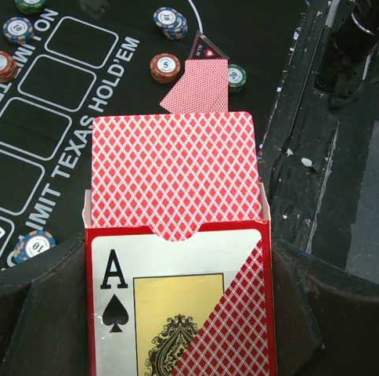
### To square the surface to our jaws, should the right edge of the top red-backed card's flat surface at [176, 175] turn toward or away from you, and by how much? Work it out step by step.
Normal (right, down, forward): (0.03, -0.30, -0.95)
Line between the fingertips: (1.00, 0.01, 0.02)
Result: 0°

